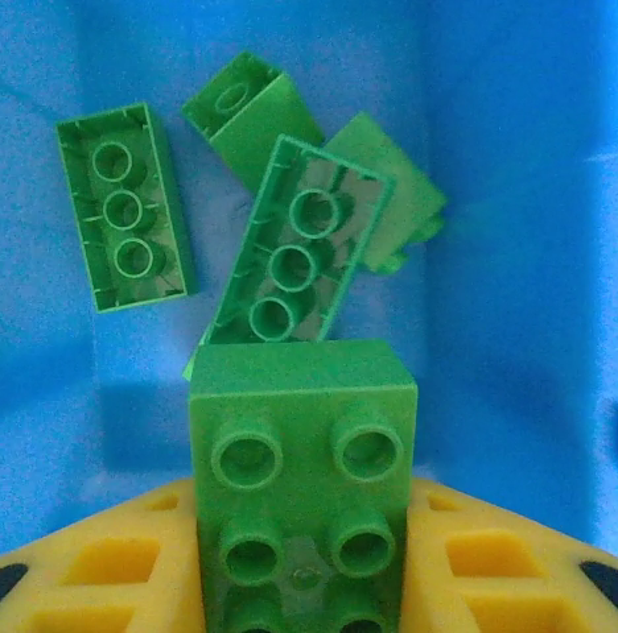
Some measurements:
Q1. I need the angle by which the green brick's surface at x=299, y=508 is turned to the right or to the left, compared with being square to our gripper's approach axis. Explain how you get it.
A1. Normal (right, down, forward): [0.11, 0.23, -0.97]
Fingers: [-0.02, -0.43, 0.90]
Result: right by 5°

